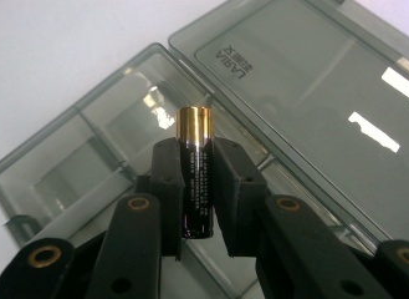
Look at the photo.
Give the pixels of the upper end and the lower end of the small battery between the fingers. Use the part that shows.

<195, 107> and <198, 238>

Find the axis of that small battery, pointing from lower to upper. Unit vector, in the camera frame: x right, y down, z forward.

x=-0.03, y=-0.99, z=0.13

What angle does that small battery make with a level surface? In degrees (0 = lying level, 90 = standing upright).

9 deg

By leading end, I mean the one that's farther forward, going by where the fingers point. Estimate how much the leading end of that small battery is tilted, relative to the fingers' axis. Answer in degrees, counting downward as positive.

-64

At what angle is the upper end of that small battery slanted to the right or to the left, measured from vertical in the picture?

2 deg left

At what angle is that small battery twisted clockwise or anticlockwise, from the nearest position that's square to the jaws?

1 deg anticlockwise

